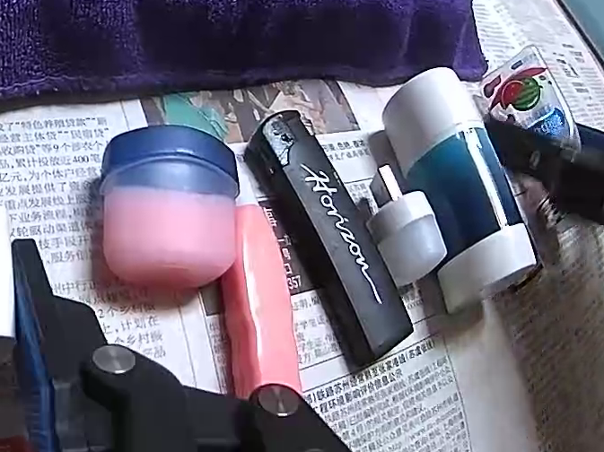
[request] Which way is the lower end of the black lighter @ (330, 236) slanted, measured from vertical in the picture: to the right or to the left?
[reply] to the right
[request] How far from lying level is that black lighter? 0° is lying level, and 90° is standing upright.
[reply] 0 degrees
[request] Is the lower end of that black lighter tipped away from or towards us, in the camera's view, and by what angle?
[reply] 7 degrees towards us
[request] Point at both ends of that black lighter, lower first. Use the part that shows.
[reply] (385, 356) and (263, 120)
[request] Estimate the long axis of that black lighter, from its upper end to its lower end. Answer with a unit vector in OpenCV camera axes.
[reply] (0.50, 0.85, -0.15)
